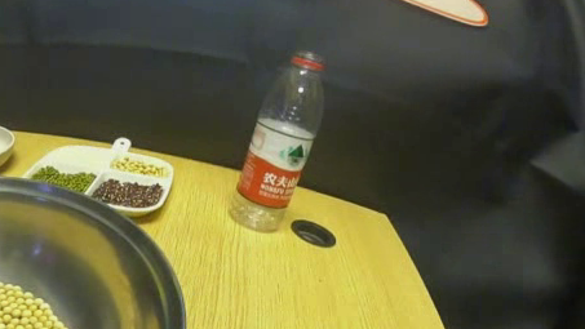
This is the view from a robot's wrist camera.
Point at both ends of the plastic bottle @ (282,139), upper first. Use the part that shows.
(308,51) and (250,228)
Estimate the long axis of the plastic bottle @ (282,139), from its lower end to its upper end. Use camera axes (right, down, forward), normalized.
[0.32, -0.94, -0.13]
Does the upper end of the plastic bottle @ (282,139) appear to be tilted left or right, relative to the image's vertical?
Right.
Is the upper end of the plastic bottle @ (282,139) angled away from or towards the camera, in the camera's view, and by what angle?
4 deg towards the camera.
